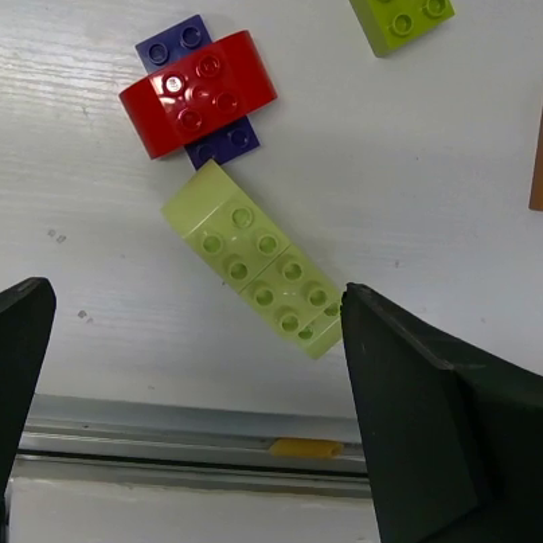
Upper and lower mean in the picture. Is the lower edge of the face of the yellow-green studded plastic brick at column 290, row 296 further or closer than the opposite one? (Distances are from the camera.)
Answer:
Further.
